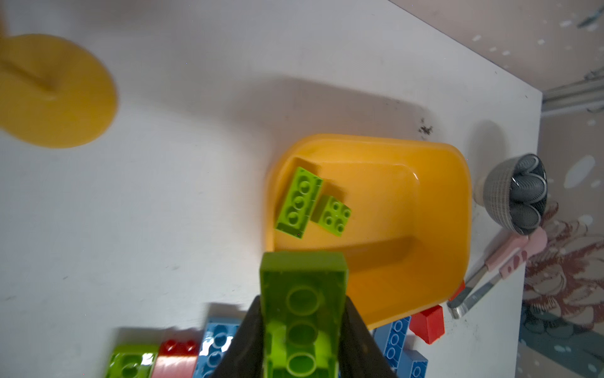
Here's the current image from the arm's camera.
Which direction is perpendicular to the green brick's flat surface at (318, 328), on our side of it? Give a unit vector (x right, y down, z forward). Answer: x=0.04, y=0.17, z=-0.98
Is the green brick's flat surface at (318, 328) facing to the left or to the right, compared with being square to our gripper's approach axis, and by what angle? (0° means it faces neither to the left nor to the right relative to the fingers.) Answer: 1 degree right.
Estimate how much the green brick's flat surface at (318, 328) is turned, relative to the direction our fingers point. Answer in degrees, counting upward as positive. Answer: 18
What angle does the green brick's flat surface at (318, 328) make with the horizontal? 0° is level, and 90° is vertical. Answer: 22 degrees.
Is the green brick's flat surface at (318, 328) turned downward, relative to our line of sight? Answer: Yes.
